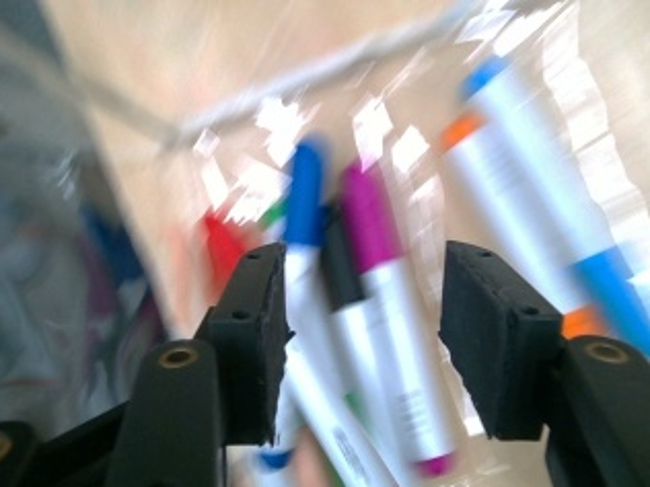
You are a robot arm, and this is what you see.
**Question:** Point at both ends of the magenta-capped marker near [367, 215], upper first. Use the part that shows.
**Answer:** [352, 162] and [383, 268]

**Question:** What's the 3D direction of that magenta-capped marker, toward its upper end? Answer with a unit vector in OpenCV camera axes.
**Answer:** x=-0.24, y=-0.94, z=0.23

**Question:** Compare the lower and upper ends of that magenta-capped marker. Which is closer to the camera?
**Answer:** The lower end

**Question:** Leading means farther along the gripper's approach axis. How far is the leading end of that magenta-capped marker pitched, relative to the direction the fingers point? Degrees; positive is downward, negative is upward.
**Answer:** -59

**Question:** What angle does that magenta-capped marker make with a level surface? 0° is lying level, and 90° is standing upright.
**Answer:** 6°

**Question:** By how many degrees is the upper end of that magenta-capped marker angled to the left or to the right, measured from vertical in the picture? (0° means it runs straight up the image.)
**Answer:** To the left by 16°

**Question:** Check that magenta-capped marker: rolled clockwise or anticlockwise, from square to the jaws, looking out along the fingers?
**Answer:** Anticlockwise

